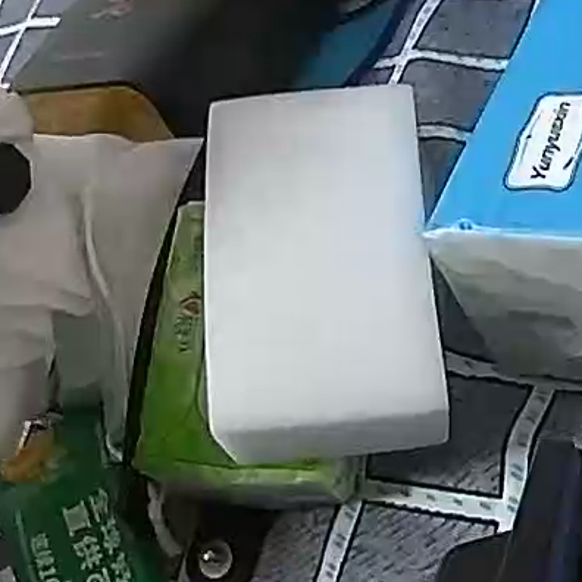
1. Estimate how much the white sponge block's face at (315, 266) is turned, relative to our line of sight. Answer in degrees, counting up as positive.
26
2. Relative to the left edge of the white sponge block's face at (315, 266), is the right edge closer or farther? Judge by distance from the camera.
closer
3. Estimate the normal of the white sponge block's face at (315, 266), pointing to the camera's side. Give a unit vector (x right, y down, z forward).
[-0.34, -0.39, -0.86]
